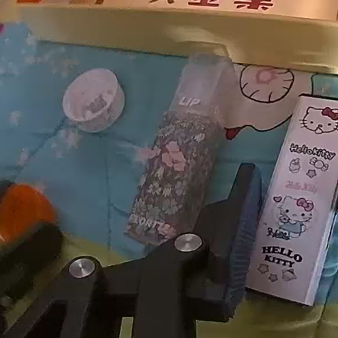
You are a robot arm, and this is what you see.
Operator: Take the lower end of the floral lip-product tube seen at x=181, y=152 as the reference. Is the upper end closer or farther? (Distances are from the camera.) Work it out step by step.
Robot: Ends: upper x=215, y=56; lower x=153, y=249
Axis, lower to upper (right, down, forward): (0.31, -0.91, 0.28)
Result: Farther
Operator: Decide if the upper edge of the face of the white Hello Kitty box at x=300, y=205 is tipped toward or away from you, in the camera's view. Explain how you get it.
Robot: Normal (right, down, forward): (-0.36, -0.39, -0.85)
Result: Away
